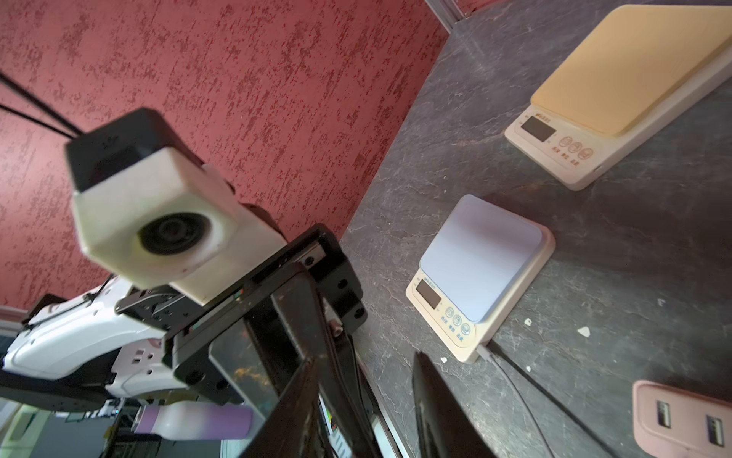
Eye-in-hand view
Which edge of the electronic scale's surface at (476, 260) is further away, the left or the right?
Left
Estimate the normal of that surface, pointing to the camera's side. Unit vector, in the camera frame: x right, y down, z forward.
x=-0.76, y=-0.38, z=-0.53
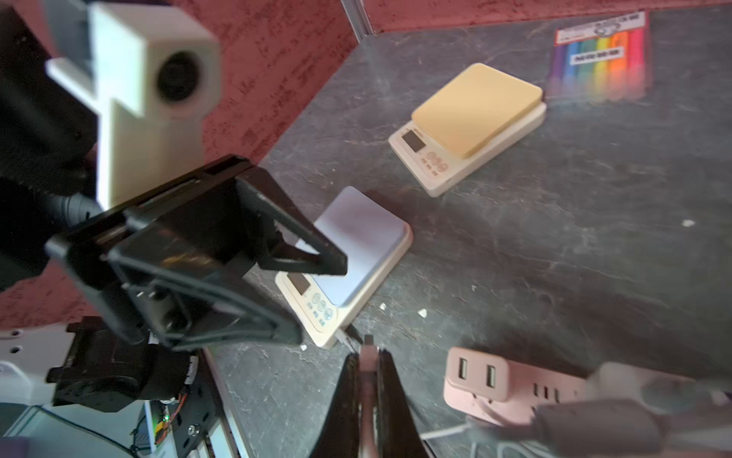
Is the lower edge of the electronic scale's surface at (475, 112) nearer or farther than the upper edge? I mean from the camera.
Nearer
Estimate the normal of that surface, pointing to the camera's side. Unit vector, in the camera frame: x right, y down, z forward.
x=-0.43, y=-0.47, z=-0.77
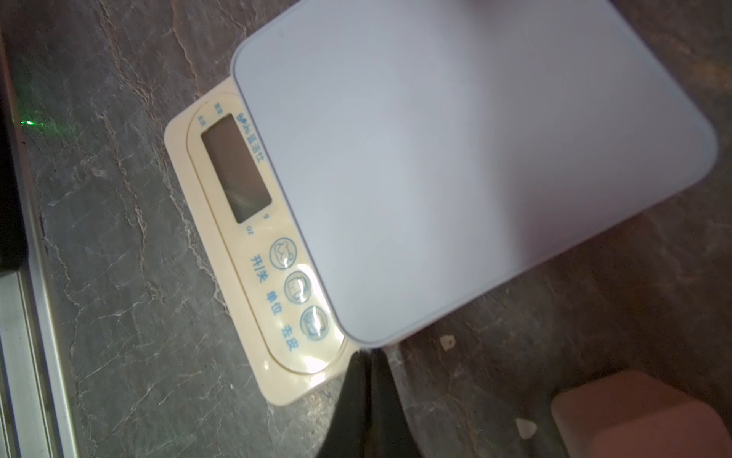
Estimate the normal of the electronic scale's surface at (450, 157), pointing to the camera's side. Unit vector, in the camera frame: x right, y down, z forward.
x=-0.13, y=-0.03, z=-0.99
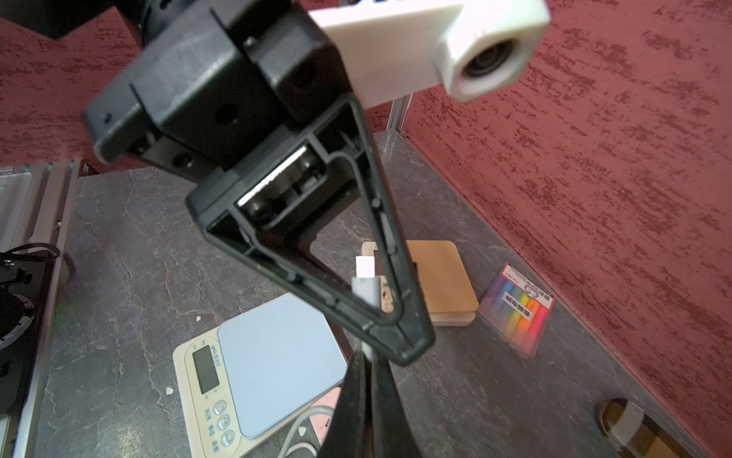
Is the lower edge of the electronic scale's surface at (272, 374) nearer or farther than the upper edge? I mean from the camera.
Nearer
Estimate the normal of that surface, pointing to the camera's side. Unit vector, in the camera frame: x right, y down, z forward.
x=0.18, y=-0.63, z=-0.76
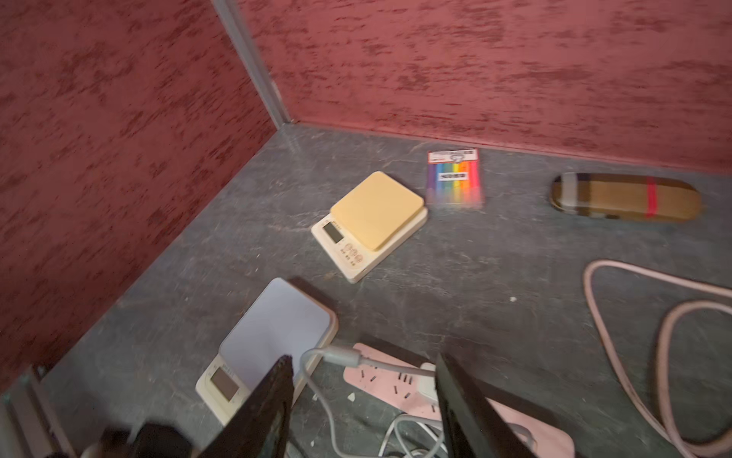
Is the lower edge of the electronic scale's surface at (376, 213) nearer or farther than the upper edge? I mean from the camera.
Nearer
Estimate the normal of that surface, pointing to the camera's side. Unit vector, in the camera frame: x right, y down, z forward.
x=-0.22, y=-0.57, z=-0.79
